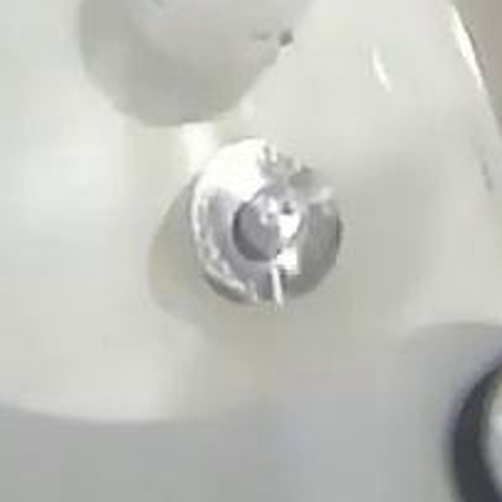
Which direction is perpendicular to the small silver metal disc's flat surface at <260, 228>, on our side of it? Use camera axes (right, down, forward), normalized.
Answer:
(0.09, -0.02, -1.00)
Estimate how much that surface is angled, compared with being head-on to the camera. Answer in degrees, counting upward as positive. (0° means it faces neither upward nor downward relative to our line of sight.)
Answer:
2
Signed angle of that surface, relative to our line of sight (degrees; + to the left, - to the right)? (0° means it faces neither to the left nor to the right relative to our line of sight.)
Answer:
-6
